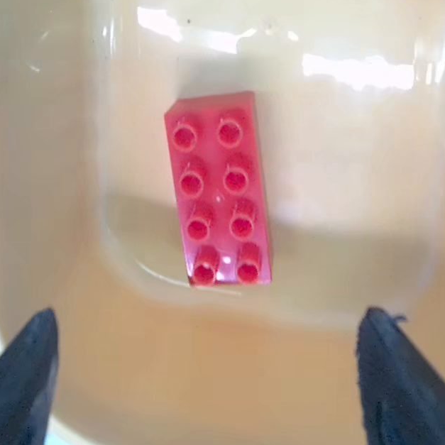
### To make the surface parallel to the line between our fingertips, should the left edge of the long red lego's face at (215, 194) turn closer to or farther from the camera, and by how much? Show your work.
Normal (right, down, forward): (-0.09, 0.43, -0.90)
Line between the fingertips: (1.00, -0.01, 0.05)
Result: Turn it closer to the camera by 8 degrees

